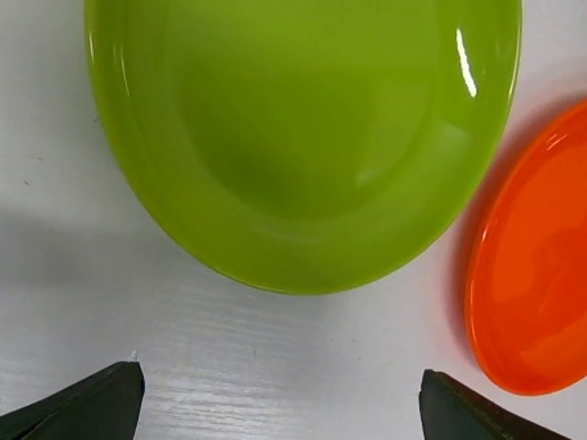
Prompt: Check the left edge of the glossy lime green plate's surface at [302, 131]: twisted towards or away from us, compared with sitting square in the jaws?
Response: towards us

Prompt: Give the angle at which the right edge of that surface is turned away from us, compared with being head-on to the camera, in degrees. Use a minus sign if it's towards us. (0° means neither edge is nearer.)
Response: 26

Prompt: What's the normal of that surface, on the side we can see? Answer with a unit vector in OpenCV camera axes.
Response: [0.42, 0.18, -0.89]

